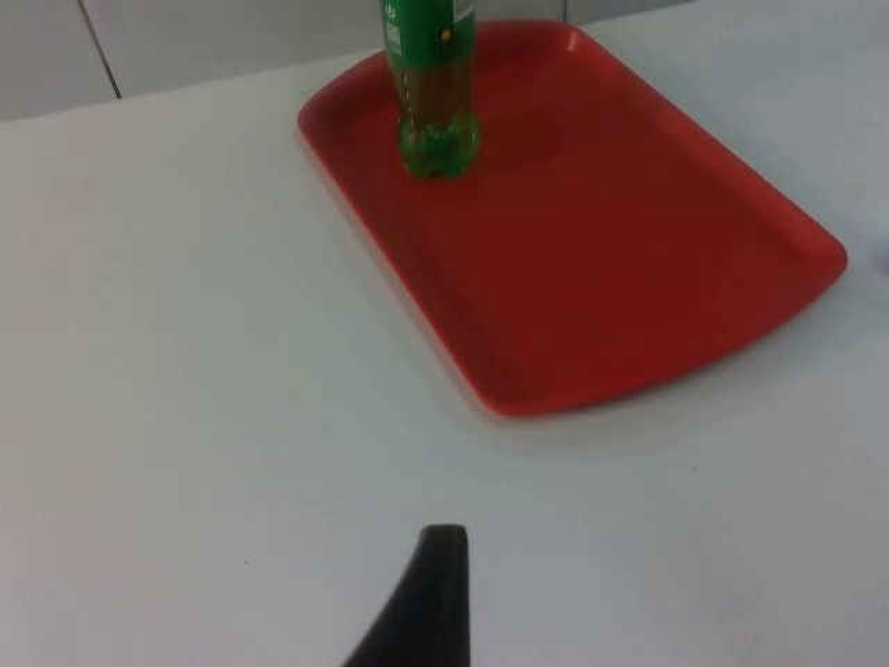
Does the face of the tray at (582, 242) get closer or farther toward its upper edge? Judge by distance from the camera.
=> farther
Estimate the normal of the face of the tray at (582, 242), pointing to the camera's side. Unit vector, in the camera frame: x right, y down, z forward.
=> (-0.05, -0.66, -0.75)
